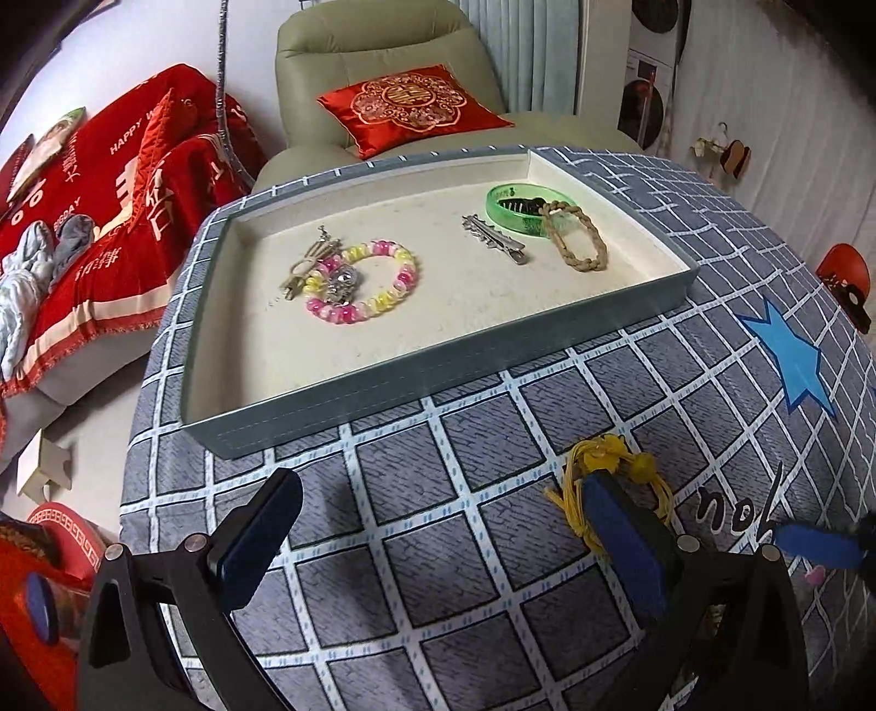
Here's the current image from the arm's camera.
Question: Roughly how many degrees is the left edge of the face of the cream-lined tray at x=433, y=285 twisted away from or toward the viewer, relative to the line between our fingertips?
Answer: 3 degrees away from the viewer.

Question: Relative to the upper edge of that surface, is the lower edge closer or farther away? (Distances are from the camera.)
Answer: Closer.

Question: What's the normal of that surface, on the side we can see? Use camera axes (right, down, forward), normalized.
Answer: [-0.04, -0.61, -0.79]

